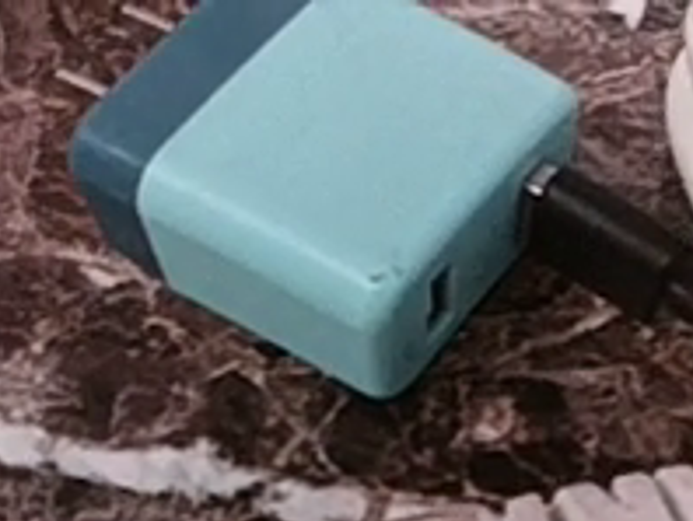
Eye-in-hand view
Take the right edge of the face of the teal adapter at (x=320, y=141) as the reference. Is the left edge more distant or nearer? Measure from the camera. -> more distant
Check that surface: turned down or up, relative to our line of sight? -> up
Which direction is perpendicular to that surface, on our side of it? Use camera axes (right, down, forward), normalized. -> (-0.12, -0.55, -0.83)
